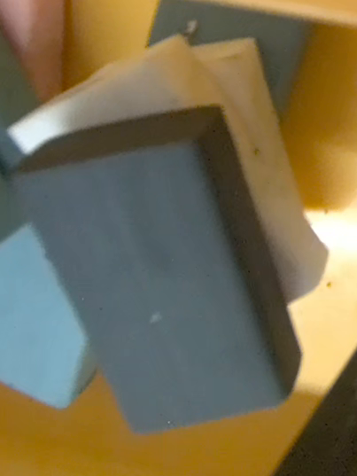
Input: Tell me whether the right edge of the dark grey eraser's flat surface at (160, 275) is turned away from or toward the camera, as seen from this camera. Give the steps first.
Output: Normal (right, down, forward): [-0.34, 0.58, -0.74]
Result: toward the camera
